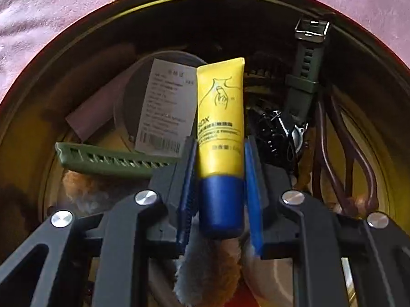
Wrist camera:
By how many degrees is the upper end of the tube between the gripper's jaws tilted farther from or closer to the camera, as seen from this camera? farther from the camera by 26°
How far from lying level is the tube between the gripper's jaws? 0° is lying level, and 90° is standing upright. 7°
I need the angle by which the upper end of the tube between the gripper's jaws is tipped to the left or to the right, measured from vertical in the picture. to the left by 1°
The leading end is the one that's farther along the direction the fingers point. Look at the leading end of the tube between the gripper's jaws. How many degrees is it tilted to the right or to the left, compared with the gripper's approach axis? to the left by 1°
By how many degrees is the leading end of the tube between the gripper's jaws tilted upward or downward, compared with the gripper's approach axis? upward by 36°
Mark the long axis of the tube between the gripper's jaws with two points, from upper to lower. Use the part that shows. (219,57) and (221,239)
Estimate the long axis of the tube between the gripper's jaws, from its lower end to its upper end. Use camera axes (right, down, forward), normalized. x=0.02, y=-0.92, z=0.38
